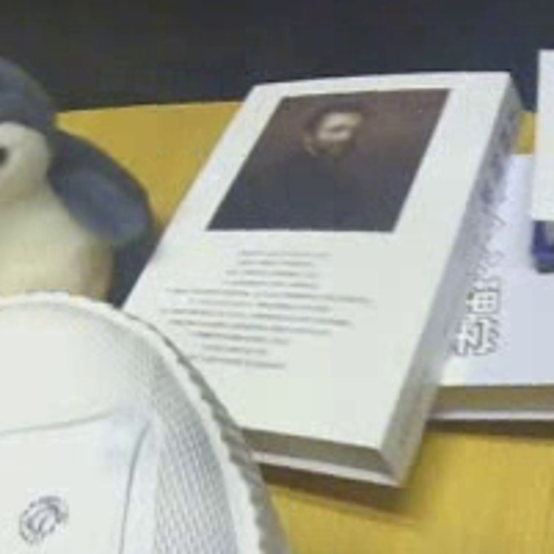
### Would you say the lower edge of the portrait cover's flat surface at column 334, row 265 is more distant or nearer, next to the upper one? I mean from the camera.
nearer

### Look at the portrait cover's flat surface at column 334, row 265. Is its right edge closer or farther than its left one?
closer

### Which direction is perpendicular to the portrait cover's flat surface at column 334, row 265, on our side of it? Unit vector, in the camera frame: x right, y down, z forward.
x=-0.39, y=-0.65, z=-0.65

